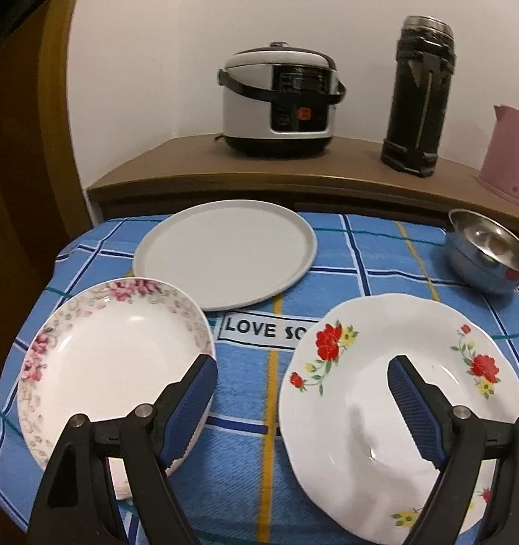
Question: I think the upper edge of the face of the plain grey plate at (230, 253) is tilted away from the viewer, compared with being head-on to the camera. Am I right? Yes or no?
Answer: yes

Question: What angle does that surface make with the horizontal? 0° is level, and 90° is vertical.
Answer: 1 deg

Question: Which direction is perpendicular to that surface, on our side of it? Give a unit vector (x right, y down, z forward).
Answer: (-0.04, -0.76, -0.65)

